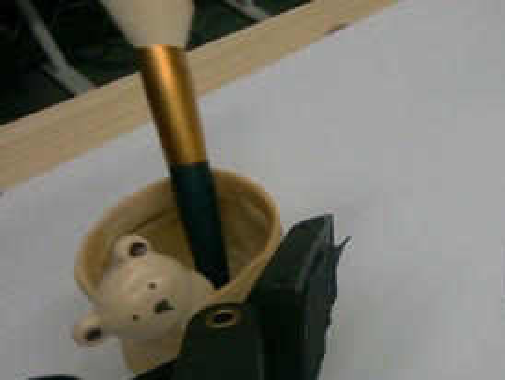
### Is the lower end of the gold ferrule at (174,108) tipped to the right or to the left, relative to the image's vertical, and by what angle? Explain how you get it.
Ends: lower (189,164); upper (159,47)
Result: 14 deg to the right

